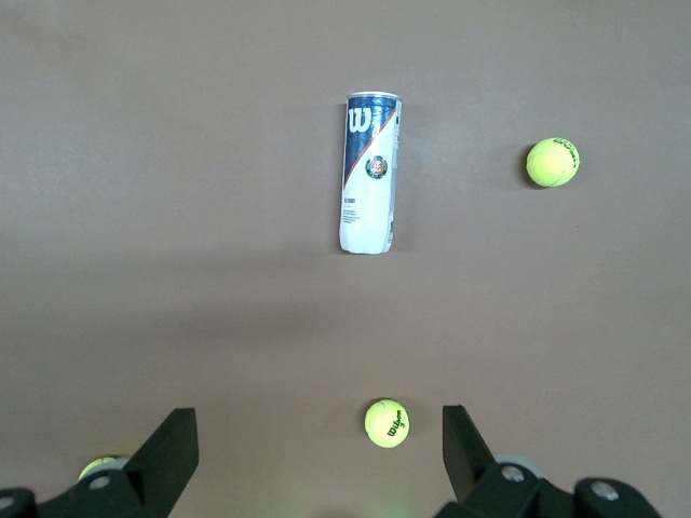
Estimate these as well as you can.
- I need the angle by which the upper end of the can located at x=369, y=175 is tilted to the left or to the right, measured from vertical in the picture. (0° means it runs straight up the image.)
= right by 3°
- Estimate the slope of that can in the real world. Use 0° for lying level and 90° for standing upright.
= 0°
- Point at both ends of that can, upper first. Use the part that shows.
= x=373, y=92 and x=366, y=253
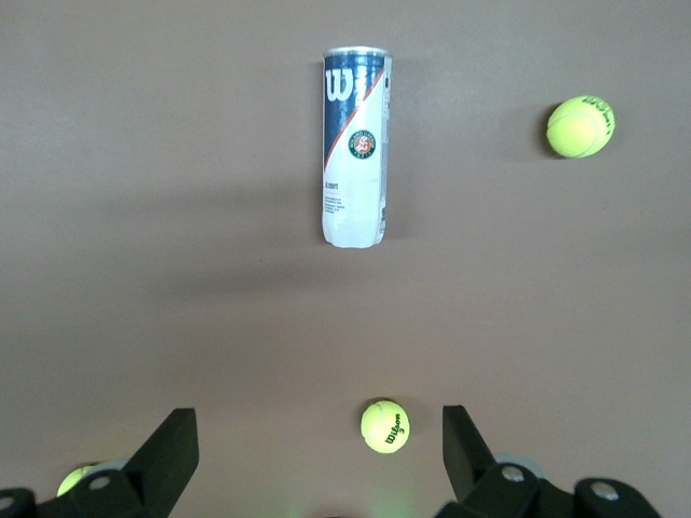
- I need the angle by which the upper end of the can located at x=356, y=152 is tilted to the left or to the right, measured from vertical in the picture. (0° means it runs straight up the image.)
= 0°
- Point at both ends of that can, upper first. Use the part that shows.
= x=357, y=46 and x=355, y=247
